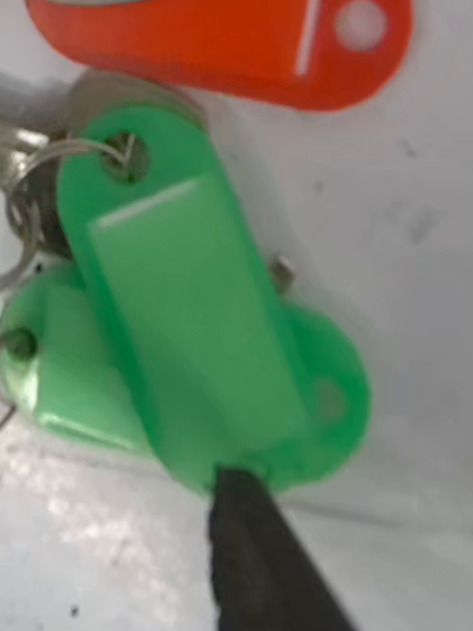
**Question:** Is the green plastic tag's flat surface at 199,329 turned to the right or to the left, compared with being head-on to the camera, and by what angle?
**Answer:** 2° to the right.

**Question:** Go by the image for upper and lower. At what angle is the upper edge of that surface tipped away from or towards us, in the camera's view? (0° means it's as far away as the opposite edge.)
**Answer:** 20° towards us.

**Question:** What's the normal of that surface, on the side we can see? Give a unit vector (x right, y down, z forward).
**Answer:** x=0.07, y=0.34, z=-0.94

